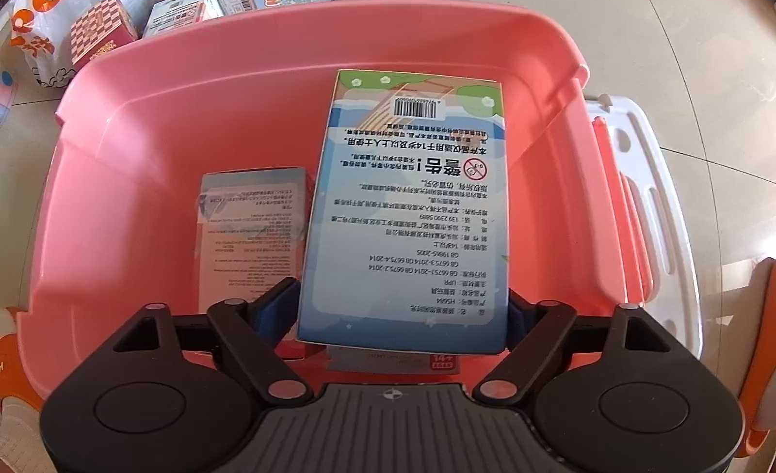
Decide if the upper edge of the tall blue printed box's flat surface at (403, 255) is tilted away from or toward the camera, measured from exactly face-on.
Away from the camera.

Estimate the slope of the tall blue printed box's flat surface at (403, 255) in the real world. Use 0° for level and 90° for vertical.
1°.

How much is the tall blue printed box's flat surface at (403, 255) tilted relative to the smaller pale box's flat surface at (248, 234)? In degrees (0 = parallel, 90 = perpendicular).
0°.

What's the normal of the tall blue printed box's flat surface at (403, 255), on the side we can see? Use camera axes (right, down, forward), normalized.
[-0.02, -0.21, -0.98]

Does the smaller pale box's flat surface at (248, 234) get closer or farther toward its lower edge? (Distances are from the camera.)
Closer.

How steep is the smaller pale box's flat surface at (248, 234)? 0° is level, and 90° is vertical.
1°.

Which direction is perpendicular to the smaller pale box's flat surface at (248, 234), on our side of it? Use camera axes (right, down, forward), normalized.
[-0.03, -0.22, -0.98]

